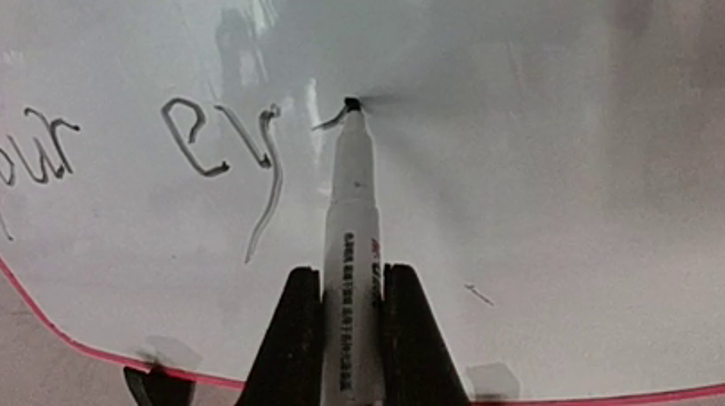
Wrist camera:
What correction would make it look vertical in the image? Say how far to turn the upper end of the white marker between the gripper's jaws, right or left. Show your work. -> Ends: upper (354, 101); lower (352, 405)
Result: 0 degrees
